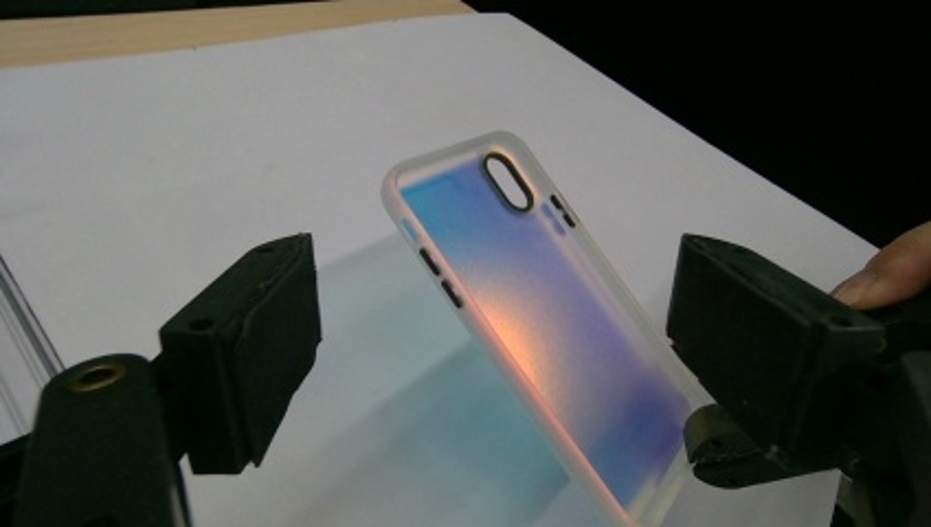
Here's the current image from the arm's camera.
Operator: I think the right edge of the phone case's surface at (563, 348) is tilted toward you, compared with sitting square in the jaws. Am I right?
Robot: no
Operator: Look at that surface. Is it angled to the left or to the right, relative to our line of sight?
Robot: right
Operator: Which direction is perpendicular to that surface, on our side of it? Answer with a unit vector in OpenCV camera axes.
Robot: [0.47, -0.46, -0.75]
